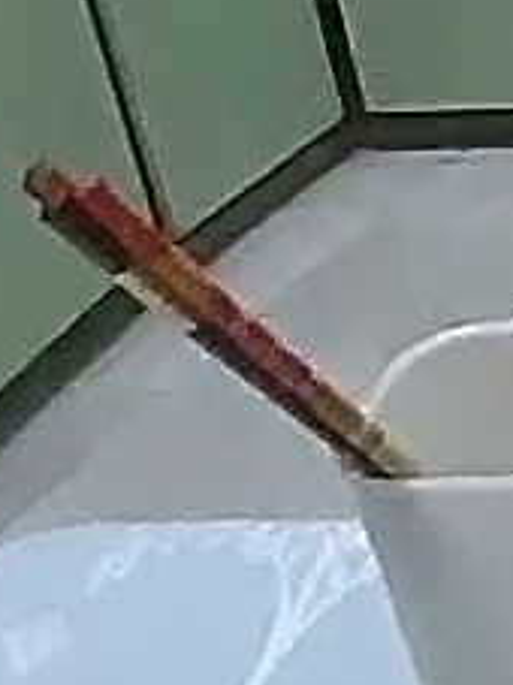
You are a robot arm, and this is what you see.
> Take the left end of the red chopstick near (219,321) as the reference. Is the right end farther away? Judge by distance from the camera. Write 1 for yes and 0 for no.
1
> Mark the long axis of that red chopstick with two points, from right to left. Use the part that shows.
(407,481) and (33,161)
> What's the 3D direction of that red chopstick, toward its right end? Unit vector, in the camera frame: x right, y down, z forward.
x=0.67, y=0.57, z=0.47
